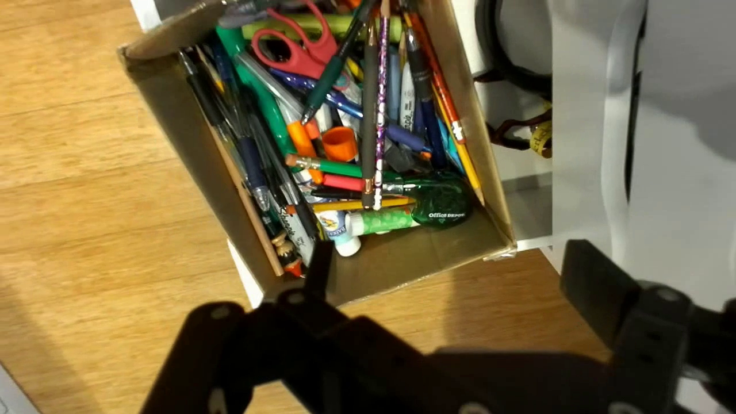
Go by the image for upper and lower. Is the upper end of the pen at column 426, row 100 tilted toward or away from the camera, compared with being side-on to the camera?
toward

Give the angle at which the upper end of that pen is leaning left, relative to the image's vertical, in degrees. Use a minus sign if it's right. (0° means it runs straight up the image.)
13

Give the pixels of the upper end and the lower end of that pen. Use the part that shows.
column 408, row 27 and column 442, row 168

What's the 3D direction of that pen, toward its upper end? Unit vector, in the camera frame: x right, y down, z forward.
x=-0.30, y=-0.74, z=-0.60

